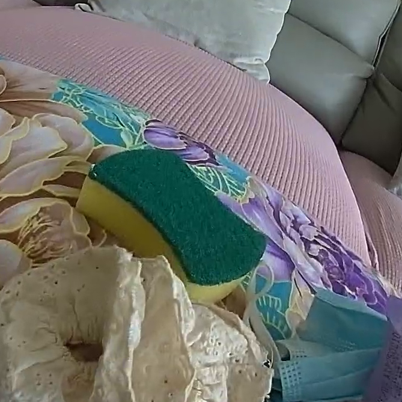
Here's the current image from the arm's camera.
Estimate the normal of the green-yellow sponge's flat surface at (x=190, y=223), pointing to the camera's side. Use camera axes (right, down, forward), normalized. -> x=0.46, y=-0.71, z=-0.53
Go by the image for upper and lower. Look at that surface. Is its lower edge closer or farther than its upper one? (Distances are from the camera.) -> closer
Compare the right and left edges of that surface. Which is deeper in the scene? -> right
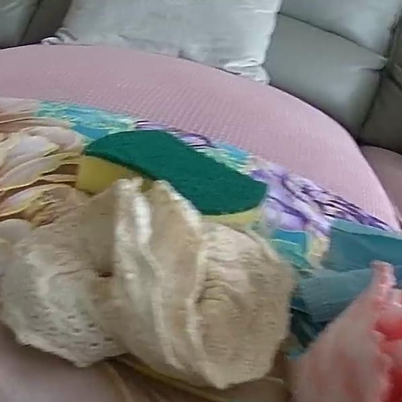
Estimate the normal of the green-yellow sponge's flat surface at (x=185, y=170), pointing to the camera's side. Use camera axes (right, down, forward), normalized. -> x=0.30, y=-0.83, z=-0.48
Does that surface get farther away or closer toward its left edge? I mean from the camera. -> closer
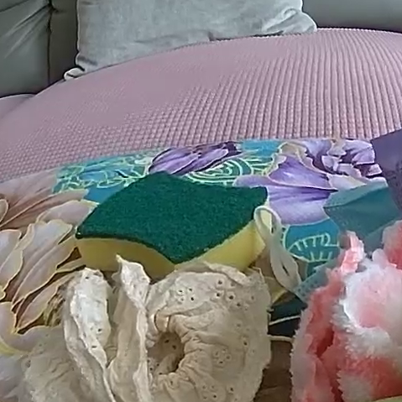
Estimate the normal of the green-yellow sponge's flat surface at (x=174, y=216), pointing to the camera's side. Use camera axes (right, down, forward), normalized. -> x=-0.21, y=-0.86, z=-0.47
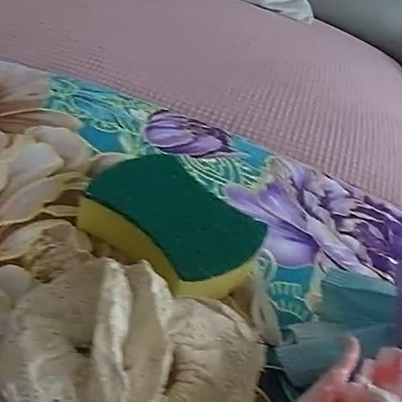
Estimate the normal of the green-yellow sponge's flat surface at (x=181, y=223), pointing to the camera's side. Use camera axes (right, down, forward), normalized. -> x=0.26, y=-0.75, z=-0.61
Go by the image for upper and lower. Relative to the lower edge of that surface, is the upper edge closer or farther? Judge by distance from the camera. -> farther
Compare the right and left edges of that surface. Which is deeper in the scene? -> right
